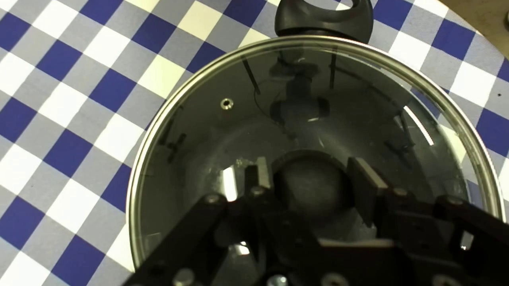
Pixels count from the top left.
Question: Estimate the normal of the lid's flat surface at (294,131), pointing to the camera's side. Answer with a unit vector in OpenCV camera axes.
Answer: (-0.11, -0.26, -0.96)

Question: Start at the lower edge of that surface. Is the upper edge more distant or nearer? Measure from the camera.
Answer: more distant

